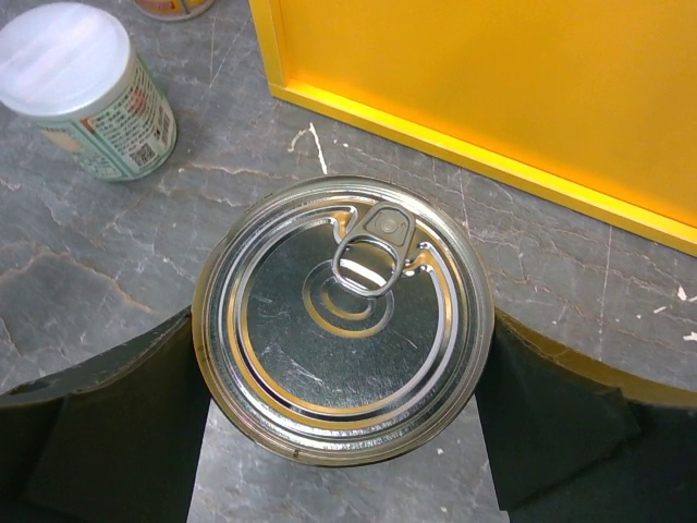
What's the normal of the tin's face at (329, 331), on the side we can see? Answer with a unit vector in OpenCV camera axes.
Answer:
[-0.02, -0.37, -0.93]
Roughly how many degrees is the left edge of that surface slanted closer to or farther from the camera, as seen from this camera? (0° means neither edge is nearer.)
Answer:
3° farther from the camera
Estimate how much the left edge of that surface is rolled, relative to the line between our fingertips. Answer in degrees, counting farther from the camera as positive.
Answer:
1
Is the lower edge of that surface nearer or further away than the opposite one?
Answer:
Nearer
